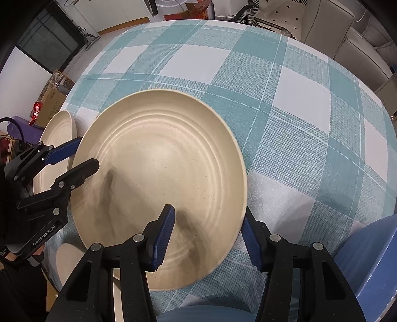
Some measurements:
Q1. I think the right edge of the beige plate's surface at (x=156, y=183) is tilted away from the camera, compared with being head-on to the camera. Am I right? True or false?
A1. false

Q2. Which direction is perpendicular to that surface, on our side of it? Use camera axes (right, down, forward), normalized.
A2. x=-0.21, y=-0.20, z=-0.96

